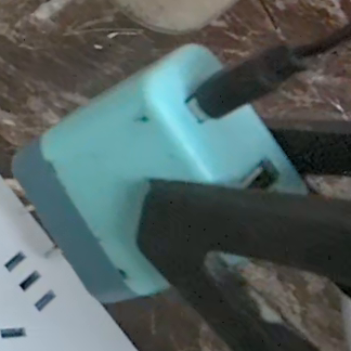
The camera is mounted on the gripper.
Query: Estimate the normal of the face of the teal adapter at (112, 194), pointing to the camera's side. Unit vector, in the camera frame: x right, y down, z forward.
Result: x=-0.36, y=0.44, z=-0.82
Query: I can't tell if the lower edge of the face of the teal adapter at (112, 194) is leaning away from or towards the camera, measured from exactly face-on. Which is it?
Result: away from the camera
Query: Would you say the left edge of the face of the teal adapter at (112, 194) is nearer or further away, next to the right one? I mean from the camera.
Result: further away
